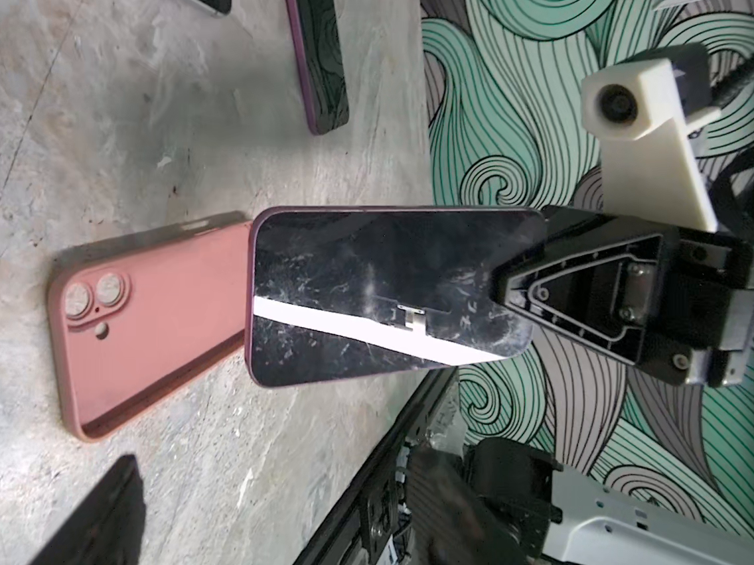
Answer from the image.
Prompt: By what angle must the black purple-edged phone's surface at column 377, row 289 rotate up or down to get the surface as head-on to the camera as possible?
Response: turn it up by 19°

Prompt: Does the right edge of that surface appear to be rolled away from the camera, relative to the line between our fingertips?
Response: yep

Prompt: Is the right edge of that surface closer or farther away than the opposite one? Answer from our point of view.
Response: farther away

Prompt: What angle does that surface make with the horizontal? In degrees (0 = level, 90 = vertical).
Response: 38°

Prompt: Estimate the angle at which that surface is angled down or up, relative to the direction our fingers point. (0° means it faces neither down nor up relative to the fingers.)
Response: up by 18°

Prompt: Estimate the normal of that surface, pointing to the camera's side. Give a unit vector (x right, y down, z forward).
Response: [0.52, 0.27, -0.81]

